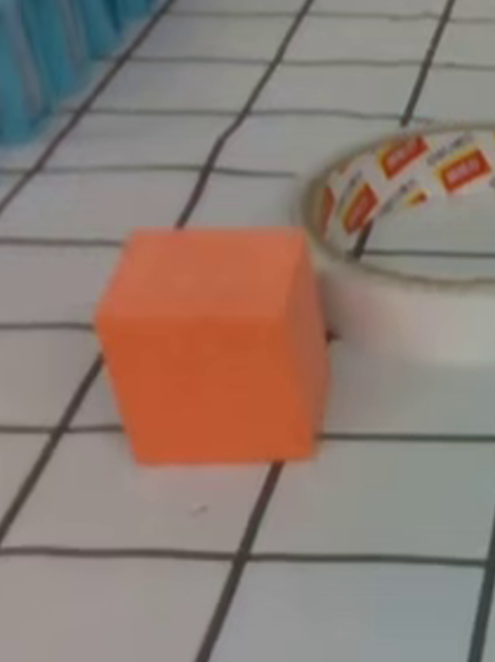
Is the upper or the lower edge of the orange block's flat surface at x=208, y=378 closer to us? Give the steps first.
Normal (right, down, forward): x=-0.08, y=0.51, z=-0.85
Result: The upper edge.
